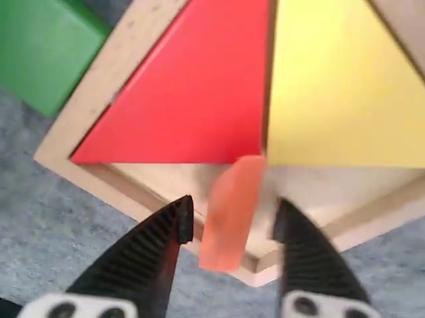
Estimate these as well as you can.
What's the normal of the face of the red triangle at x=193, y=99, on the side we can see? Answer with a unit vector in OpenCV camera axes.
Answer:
[-0.07, 0.63, -0.77]
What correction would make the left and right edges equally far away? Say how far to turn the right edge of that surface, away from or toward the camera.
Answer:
Turn it 8 deg away from the camera.
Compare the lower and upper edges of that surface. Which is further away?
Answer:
Lower.
